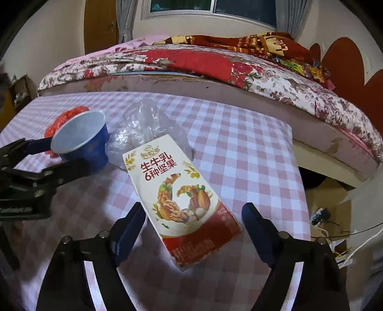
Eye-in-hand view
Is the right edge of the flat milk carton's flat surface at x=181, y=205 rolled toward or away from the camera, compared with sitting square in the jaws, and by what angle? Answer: toward the camera by 5°
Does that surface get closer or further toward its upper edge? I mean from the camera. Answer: further
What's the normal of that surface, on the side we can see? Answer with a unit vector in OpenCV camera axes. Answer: x=-0.10, y=-0.60, z=-0.80
